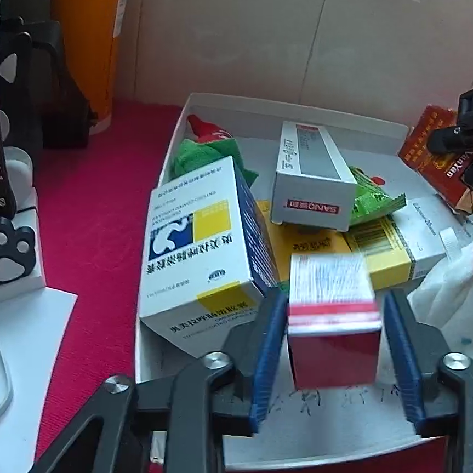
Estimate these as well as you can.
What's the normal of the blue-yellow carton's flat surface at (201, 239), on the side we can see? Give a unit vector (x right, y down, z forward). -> [-0.35, -0.60, -0.72]
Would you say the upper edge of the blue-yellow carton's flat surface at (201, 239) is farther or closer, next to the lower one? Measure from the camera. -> farther
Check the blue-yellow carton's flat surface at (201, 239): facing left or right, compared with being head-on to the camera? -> left
